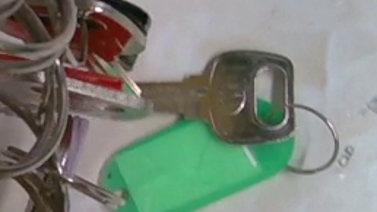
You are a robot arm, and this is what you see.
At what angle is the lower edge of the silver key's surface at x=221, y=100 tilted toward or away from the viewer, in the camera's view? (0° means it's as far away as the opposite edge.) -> toward the viewer by 15°
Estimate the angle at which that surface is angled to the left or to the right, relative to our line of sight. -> 0°
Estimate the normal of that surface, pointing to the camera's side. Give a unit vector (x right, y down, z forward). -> (-0.04, -0.26, -0.97)
